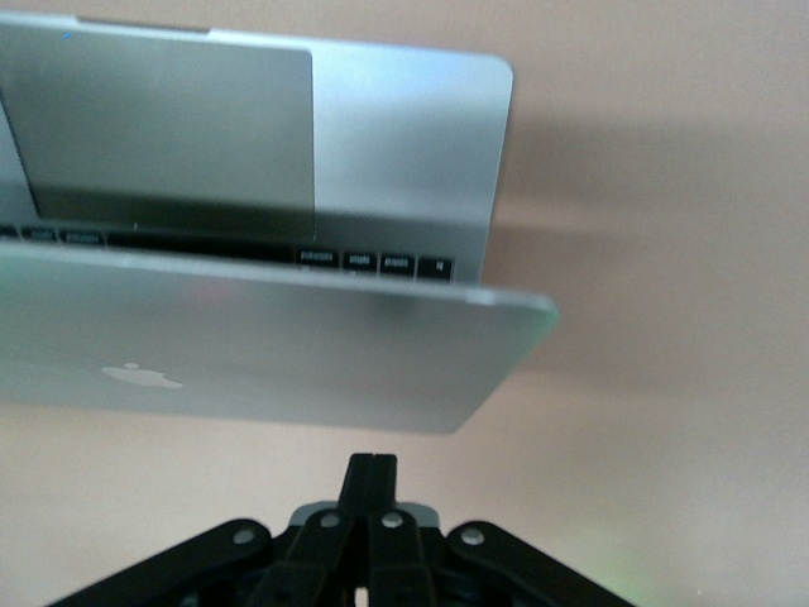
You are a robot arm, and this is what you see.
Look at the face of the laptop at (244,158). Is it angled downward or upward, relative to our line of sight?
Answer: down
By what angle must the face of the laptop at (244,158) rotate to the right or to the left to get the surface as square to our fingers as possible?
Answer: turn it 2° right
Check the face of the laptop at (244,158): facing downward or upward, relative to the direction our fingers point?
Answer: down
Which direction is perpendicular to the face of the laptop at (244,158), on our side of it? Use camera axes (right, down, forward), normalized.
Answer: (-0.02, 0.48, -0.88)
